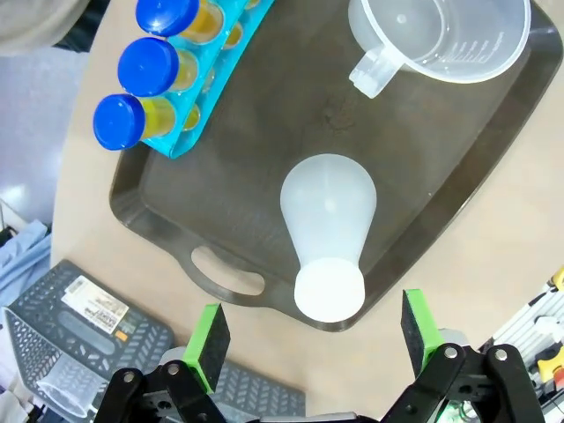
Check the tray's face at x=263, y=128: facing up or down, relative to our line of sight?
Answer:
Down
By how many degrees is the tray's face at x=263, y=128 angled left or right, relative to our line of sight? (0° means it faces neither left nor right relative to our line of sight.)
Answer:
Left by 10 deg
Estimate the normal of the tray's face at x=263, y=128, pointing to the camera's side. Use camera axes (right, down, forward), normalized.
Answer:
(-0.12, 0.45, -0.89)
